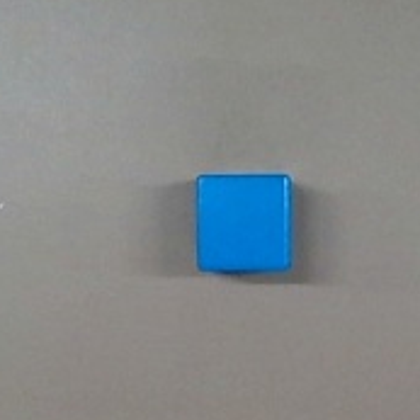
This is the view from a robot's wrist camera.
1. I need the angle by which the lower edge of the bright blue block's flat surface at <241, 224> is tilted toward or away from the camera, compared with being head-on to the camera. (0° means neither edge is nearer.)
Away from the camera by 1 degree
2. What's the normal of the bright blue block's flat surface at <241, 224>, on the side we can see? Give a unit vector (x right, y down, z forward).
x=-0.03, y=0.00, z=-1.00
